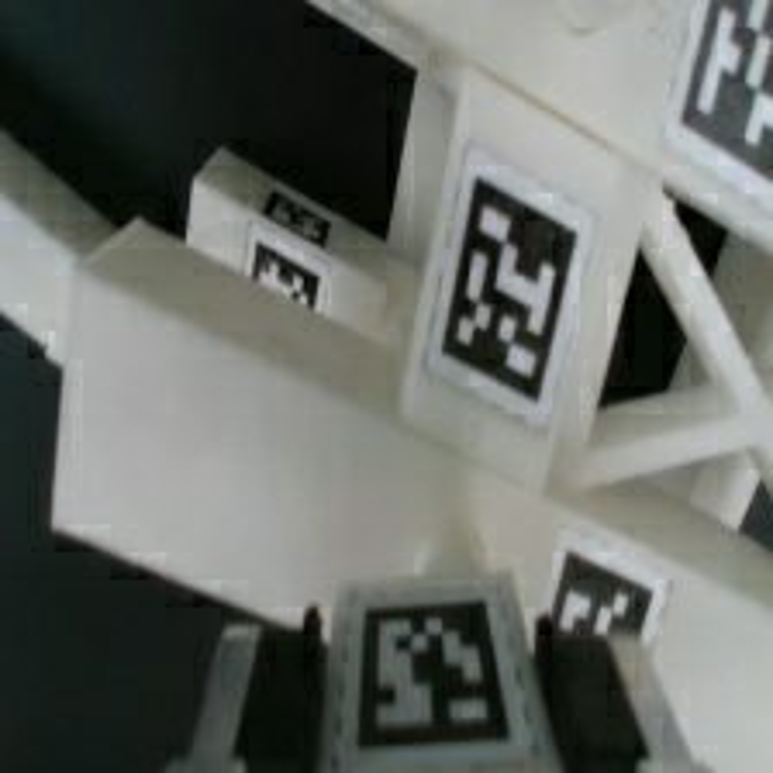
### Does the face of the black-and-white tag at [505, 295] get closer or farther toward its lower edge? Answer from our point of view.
farther

